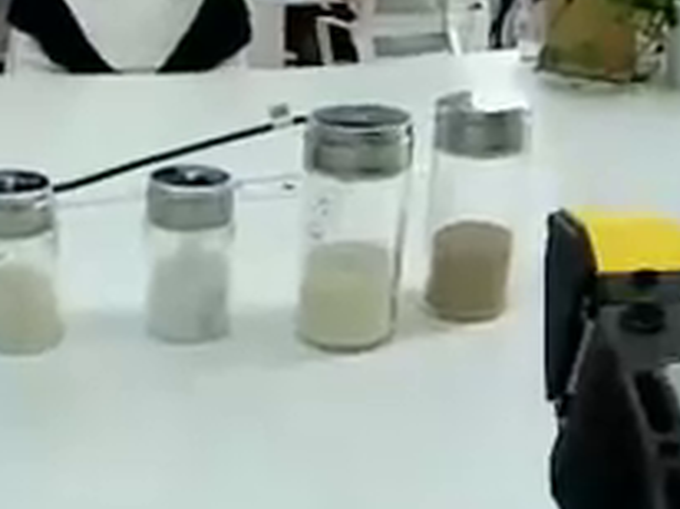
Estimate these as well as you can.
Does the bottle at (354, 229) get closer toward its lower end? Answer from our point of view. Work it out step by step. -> Ends: lower (346, 349); upper (358, 107)
Axis, upper to lower (right, down, forward): x=-0.02, y=0.90, z=0.43
Result: No.
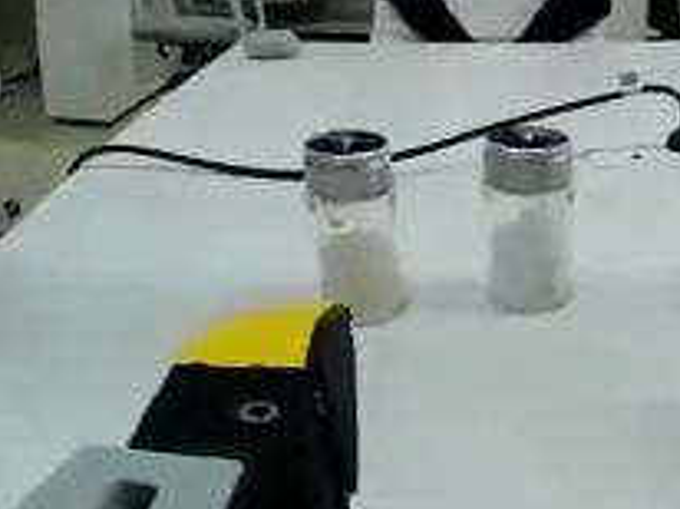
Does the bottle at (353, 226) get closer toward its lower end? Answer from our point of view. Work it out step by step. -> Ends: lower (367, 321); upper (344, 129)
Axis, upper to lower (right, down, forward): x=0.10, y=0.91, z=0.41
Result: No.
